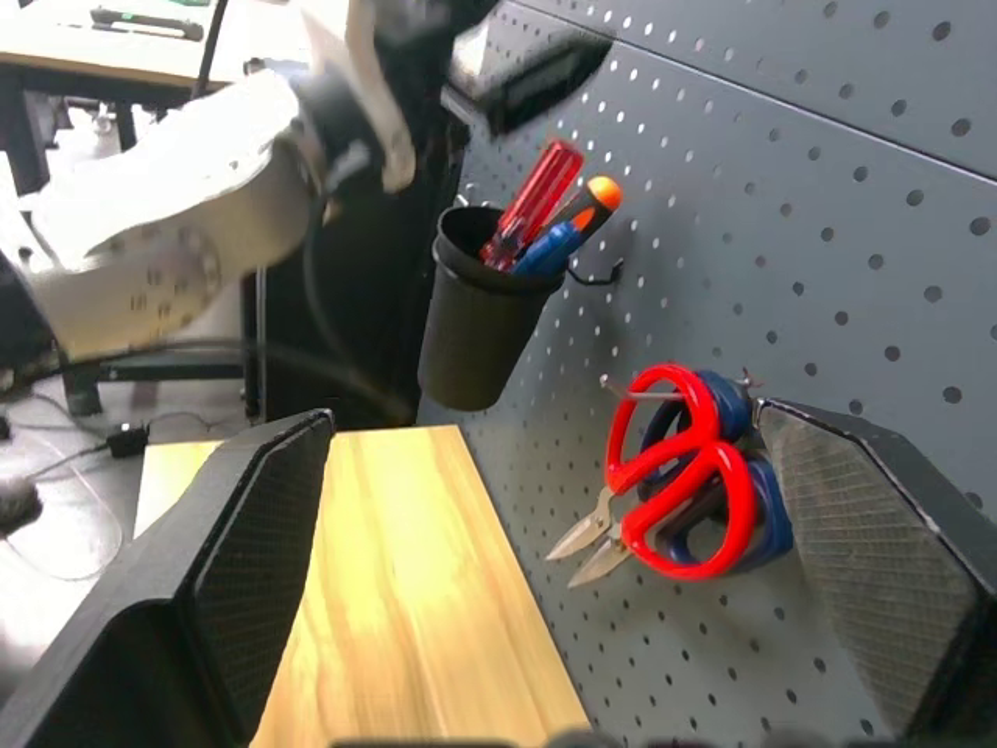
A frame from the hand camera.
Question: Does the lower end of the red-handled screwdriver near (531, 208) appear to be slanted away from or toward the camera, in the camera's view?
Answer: Away

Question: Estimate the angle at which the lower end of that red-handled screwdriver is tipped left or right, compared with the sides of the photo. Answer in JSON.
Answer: {"direction": "left", "degrees": 34}

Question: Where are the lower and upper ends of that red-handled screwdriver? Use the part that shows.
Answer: (492, 267) and (573, 146)

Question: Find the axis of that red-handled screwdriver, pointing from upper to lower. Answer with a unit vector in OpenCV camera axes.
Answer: (-0.53, 0.70, 0.48)

